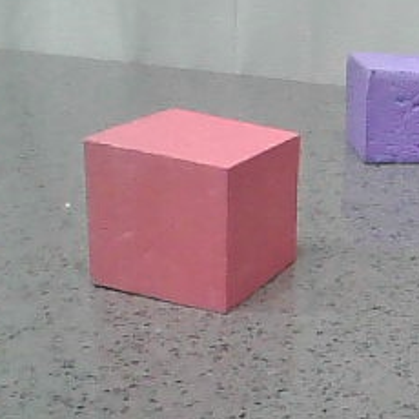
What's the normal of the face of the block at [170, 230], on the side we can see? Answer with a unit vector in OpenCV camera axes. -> x=-0.52, y=0.30, z=-0.80
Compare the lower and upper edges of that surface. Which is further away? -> Lower.
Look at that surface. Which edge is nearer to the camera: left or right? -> Right.
